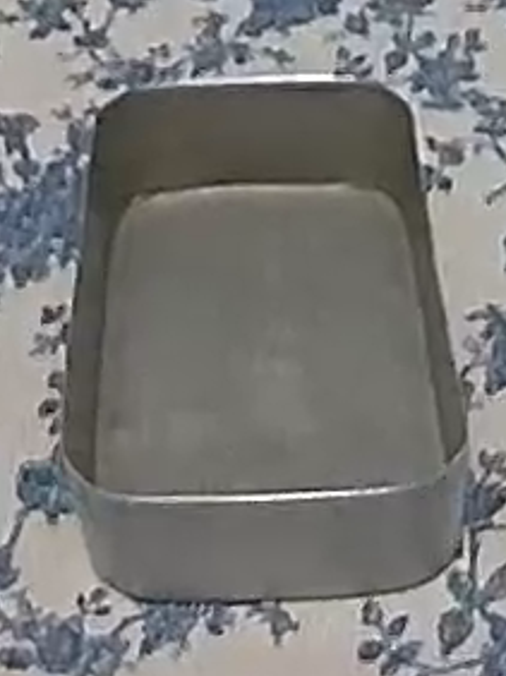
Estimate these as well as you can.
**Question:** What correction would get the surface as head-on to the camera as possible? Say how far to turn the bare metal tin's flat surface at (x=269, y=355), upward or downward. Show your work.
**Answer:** Normal (right, down, forward): (-0.04, -0.69, -0.72)
Result: Turn it 43 degrees downward.

